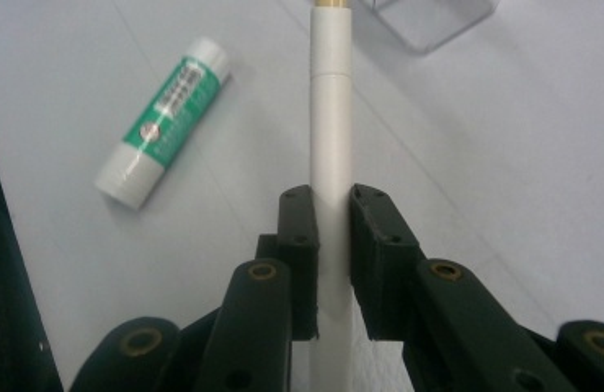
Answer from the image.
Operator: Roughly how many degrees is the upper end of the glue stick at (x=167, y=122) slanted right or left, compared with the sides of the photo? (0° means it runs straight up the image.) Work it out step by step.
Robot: Ends: upper (x=218, y=46); lower (x=115, y=198)
Result: right by 34°
